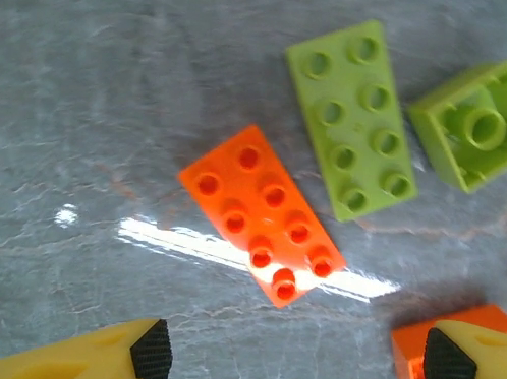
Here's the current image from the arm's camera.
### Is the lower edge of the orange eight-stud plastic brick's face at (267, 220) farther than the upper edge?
Yes.

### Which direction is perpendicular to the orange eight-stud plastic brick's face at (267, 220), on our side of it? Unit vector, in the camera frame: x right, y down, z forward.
(0.10, 0.23, -0.97)

